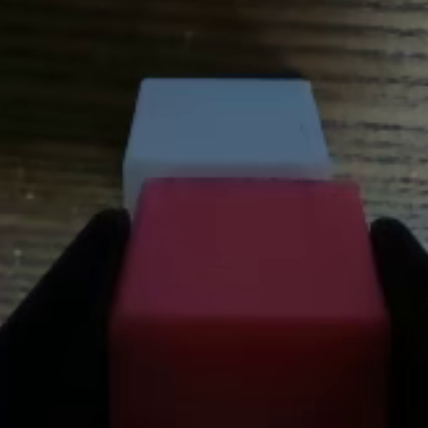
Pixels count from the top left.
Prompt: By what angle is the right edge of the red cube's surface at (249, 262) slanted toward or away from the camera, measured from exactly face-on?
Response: 4° away.

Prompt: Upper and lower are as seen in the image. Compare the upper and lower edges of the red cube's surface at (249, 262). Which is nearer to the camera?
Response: Lower.

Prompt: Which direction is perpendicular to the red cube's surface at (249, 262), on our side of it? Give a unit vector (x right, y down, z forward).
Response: x=0.02, y=-0.83, z=-0.56

